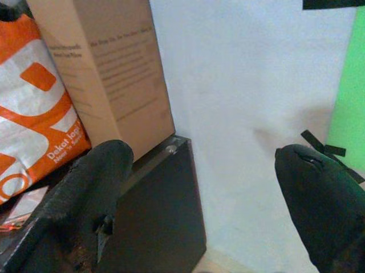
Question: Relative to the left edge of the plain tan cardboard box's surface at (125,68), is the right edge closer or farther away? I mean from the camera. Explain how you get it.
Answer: Normal (right, down, forward): (0.77, 0.23, -0.60)
Result: farther away

